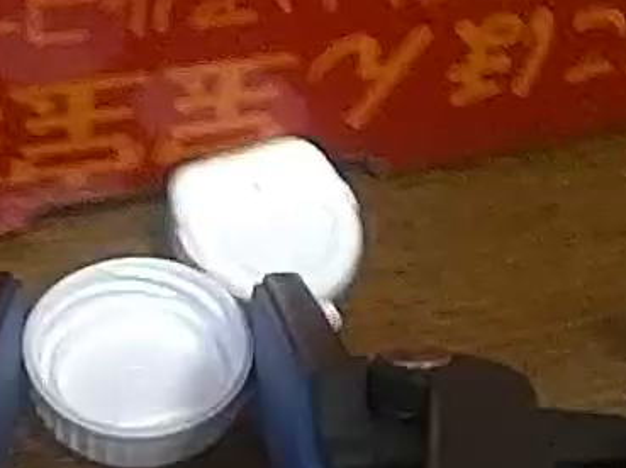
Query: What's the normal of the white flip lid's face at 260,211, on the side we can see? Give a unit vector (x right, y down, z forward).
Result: [0.19, -0.54, -0.82]
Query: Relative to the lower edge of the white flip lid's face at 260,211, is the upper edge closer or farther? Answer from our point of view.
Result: Farther.
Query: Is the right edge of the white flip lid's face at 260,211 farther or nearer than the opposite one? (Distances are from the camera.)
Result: Farther.
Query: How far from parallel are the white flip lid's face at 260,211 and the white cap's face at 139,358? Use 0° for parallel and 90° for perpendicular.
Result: 9 deg.
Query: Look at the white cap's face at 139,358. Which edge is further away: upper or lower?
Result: Upper.
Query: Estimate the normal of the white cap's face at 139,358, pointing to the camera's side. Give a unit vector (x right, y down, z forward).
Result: [0.07, -0.62, -0.78]
